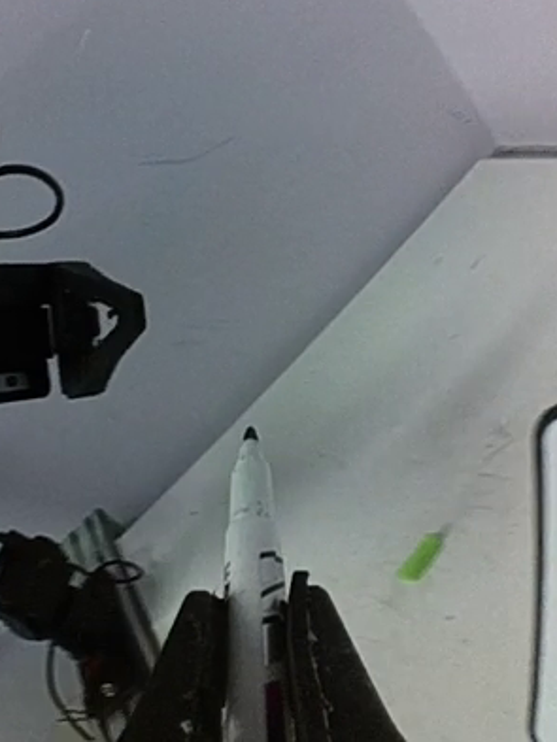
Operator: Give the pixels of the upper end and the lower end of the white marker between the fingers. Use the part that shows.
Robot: (254, 429) and (256, 741)
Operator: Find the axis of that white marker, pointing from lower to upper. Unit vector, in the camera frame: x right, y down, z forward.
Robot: (-0.04, -0.45, 0.89)
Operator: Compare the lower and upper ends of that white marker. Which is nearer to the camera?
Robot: Lower
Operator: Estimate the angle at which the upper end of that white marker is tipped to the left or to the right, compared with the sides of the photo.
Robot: 0 degrees
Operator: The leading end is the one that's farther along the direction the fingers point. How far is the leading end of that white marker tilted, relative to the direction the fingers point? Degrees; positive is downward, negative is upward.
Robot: 7
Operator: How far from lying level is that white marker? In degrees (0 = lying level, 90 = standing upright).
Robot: 6 degrees
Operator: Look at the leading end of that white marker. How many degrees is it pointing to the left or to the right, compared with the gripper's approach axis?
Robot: 0 degrees
